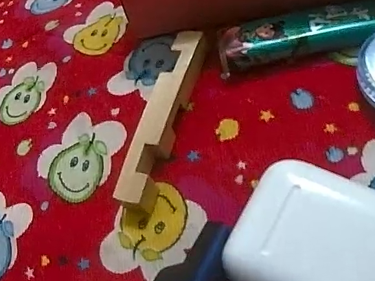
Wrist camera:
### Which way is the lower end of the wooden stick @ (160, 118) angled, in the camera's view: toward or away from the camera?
toward the camera

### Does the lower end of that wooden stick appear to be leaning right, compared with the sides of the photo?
nope

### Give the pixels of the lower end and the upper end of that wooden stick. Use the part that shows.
(126, 207) and (200, 32)

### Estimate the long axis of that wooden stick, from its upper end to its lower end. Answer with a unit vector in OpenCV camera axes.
x=-0.33, y=0.87, z=-0.37

